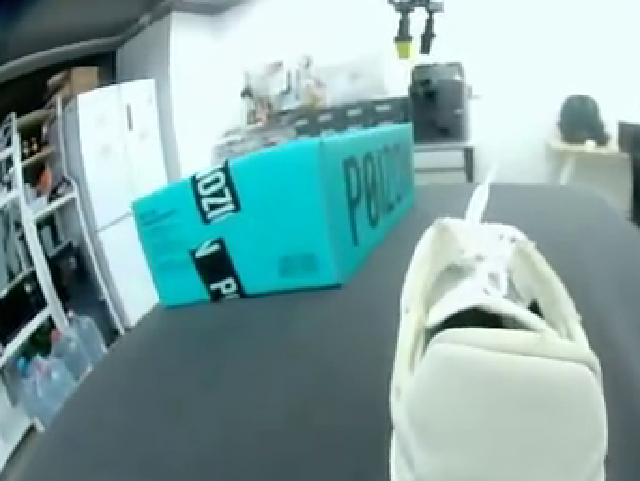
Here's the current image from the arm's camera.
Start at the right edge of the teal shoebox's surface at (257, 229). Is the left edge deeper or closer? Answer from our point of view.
deeper

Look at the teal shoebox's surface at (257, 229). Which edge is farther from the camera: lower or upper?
the lower edge

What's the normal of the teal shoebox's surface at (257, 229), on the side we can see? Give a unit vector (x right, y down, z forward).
[-0.36, 0.34, -0.87]

